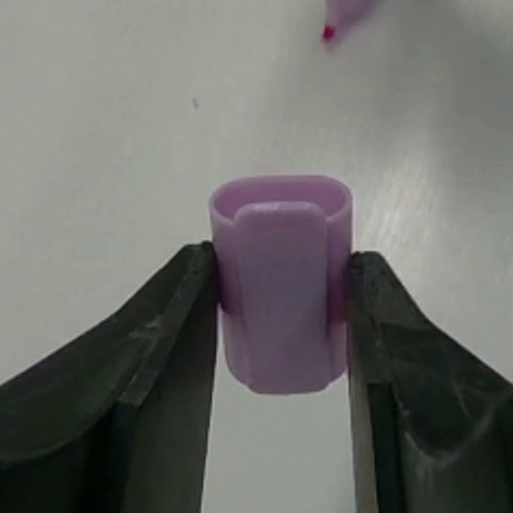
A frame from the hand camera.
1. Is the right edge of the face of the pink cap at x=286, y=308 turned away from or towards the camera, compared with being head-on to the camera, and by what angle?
towards by 1 degree
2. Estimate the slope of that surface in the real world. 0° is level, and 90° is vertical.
48 degrees
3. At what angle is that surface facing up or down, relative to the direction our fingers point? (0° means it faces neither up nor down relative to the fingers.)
up by 18 degrees
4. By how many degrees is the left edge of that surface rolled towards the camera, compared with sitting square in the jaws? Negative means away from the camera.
1
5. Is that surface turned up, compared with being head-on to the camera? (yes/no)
no
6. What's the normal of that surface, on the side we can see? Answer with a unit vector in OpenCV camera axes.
(-0.04, 0.62, -0.79)
